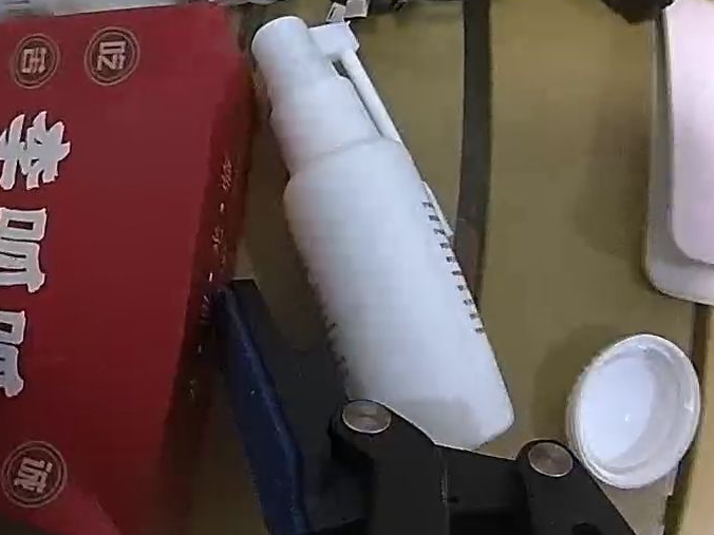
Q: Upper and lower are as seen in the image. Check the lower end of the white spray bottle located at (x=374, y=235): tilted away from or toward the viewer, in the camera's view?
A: toward
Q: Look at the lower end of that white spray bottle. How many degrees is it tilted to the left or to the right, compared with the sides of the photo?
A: right by 22°
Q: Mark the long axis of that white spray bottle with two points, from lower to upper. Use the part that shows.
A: (x=452, y=457) and (x=277, y=18)
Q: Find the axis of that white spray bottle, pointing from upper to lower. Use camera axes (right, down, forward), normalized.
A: x=0.35, y=0.90, z=-0.26
